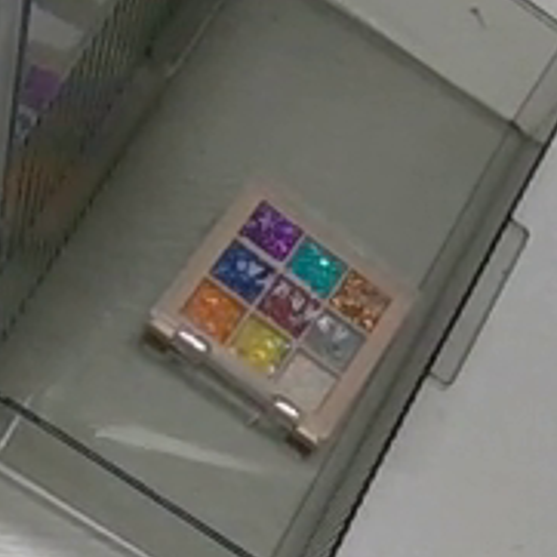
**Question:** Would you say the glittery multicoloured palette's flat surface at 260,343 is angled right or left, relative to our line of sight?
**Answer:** Right

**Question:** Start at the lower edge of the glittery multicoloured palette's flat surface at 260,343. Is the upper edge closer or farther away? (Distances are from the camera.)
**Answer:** Farther away

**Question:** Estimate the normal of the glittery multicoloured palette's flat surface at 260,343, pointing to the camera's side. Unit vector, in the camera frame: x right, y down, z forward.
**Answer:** x=0.34, y=-0.43, z=-0.84

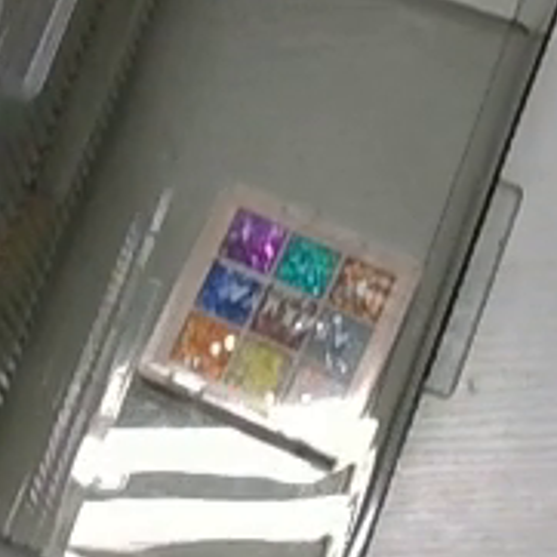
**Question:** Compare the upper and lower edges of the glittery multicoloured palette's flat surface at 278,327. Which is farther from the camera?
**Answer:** The upper edge

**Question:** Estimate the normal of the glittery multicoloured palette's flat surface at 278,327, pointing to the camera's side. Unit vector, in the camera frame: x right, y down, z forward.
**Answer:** x=0.08, y=-0.30, z=-0.95

